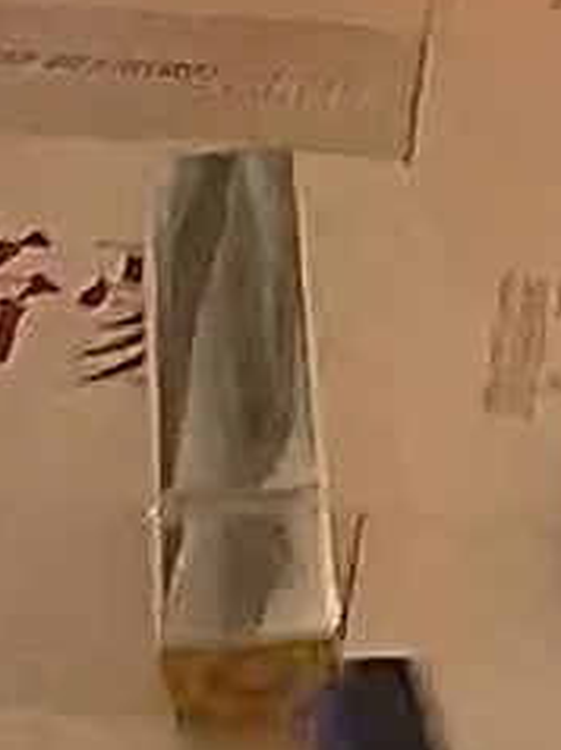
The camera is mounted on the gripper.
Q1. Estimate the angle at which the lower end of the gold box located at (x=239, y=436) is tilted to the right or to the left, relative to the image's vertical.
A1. 3 degrees right

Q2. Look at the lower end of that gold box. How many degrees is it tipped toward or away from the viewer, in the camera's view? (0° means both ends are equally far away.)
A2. 37 degrees toward

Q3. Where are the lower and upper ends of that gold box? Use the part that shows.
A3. (x=251, y=720) and (x=225, y=151)

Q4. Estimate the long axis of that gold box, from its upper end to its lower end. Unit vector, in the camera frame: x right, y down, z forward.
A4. (0.05, 0.79, -0.62)

